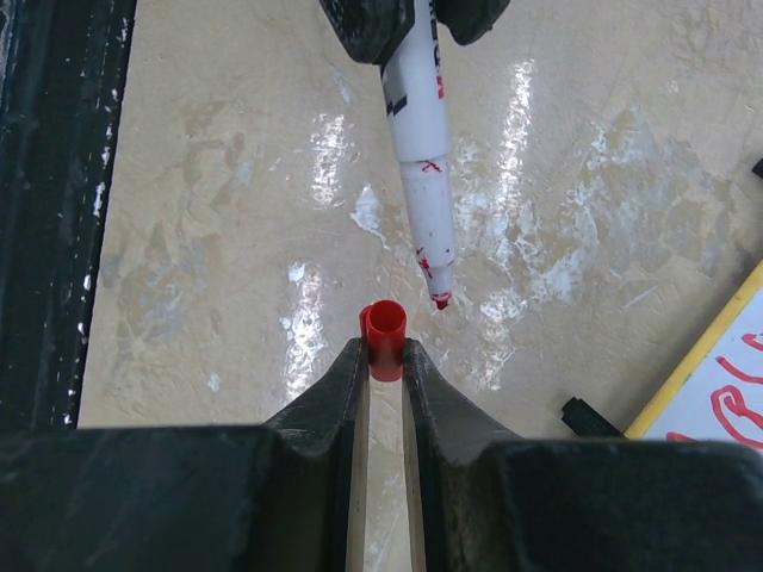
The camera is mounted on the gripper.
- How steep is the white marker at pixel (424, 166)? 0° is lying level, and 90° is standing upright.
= 36 degrees
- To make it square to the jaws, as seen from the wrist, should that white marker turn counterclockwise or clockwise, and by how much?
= Turn it clockwise by 9 degrees
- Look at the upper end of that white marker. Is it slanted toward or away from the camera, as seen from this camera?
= Toward
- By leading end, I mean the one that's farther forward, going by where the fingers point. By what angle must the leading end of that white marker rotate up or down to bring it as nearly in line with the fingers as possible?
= Turn it down by 72 degrees
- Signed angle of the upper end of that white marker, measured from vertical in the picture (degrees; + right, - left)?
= -7
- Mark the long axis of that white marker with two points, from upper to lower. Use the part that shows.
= (405, 2) and (440, 308)
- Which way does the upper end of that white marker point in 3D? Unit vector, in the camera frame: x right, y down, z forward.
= x=-0.16, y=-0.84, z=-0.51
